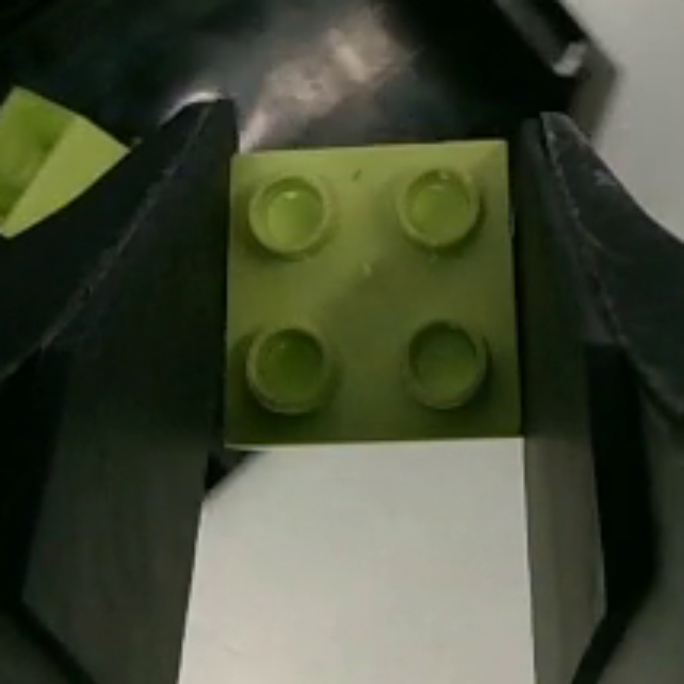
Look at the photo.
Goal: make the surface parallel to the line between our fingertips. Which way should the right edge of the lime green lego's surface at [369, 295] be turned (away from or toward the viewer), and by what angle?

0°

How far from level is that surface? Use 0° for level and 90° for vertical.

17°

